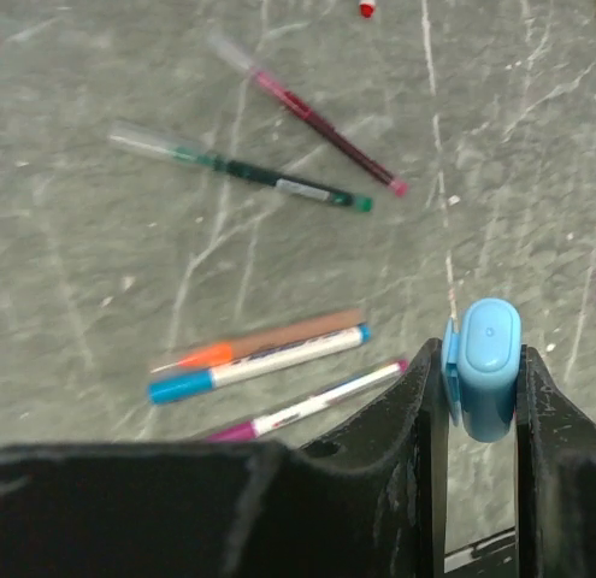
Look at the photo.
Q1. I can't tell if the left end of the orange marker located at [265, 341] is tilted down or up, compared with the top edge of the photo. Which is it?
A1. down

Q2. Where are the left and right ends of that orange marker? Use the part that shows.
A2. [151, 371] and [362, 315]

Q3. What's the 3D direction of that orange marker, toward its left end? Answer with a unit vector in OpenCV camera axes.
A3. (-0.95, 0.23, -0.20)

